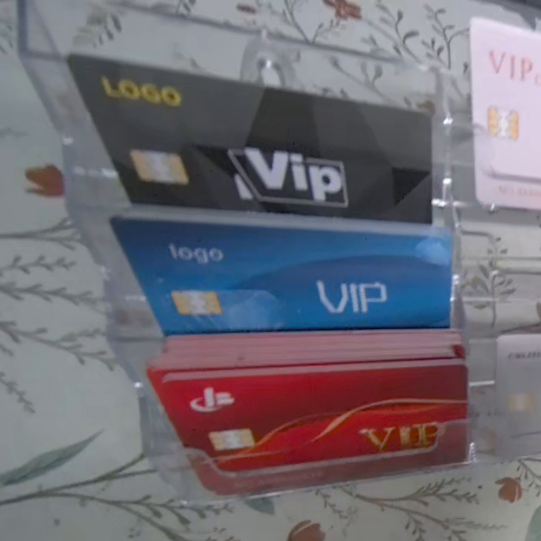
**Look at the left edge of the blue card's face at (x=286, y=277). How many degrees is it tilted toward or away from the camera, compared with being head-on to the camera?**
1 degree away.

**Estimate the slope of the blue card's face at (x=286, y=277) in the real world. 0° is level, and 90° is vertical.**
75 degrees.

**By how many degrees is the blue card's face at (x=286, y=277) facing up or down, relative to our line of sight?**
36 degrees down.

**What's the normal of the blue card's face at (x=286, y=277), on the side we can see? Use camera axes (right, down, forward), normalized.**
x=-0.03, y=0.58, z=-0.81

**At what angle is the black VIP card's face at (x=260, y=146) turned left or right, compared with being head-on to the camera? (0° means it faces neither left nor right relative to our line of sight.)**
3 degrees left.

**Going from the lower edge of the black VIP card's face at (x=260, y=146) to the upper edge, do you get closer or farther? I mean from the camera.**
Closer.

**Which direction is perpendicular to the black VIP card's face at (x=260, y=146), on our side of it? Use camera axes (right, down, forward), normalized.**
x=-0.02, y=0.61, z=-0.79

